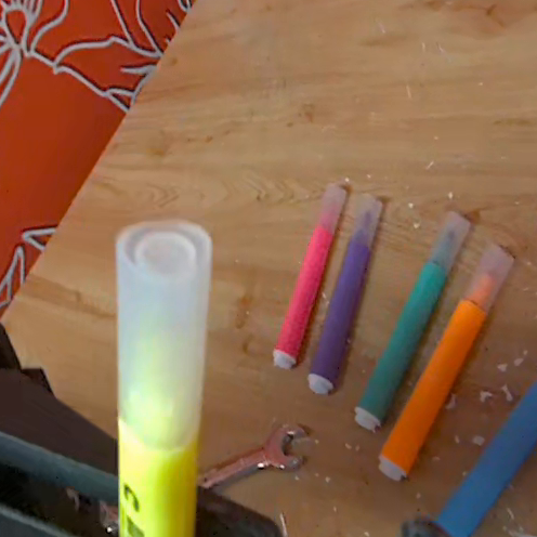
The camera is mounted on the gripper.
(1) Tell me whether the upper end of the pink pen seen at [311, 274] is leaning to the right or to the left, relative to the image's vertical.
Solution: right
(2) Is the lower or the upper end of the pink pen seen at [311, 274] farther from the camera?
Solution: upper
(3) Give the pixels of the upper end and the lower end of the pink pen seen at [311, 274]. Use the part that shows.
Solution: [339, 183] and [282, 367]
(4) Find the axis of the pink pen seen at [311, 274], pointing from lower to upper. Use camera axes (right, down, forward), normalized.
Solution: x=0.31, y=-0.82, z=0.47
